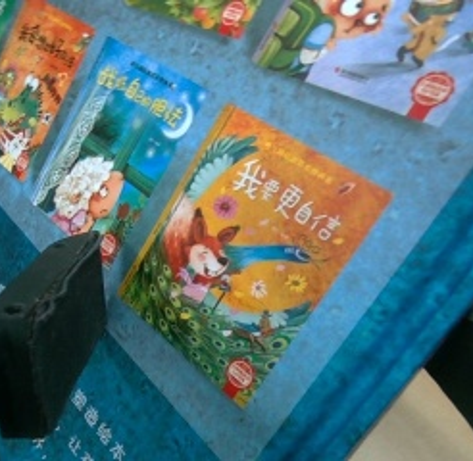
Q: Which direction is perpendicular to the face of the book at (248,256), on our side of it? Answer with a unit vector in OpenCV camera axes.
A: [-0.44, -0.06, -0.90]
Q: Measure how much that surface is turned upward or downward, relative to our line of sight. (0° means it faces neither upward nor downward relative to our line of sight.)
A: 0 deg
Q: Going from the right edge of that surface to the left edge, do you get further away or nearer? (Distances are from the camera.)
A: further away
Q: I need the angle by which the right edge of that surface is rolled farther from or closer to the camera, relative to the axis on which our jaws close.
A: 30 deg closer
